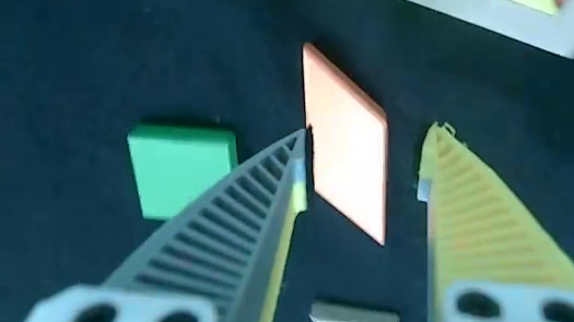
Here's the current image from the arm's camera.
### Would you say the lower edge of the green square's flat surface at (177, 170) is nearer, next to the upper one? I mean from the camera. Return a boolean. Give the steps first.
Normal (right, down, forward): x=-0.26, y=0.50, z=-0.83
Result: false

